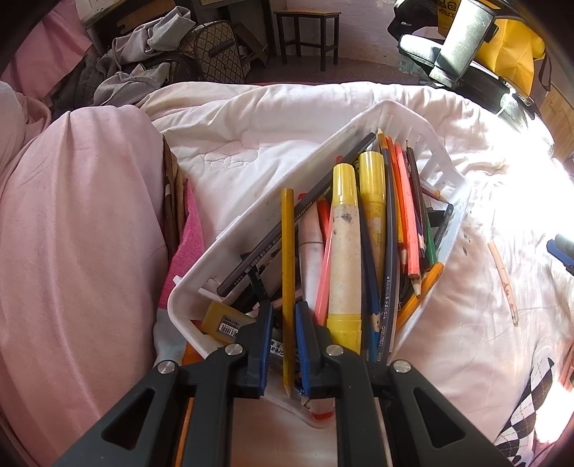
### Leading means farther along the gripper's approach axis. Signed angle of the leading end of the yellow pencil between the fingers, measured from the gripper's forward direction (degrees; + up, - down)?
68

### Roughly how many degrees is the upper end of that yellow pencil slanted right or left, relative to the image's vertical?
0°

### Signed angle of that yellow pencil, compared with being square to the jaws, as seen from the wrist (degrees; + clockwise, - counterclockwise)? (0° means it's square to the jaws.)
-1

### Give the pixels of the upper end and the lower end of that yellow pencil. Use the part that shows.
(287,188) and (289,397)

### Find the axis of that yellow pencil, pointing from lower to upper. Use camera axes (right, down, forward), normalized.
[-0.01, -0.98, 0.18]

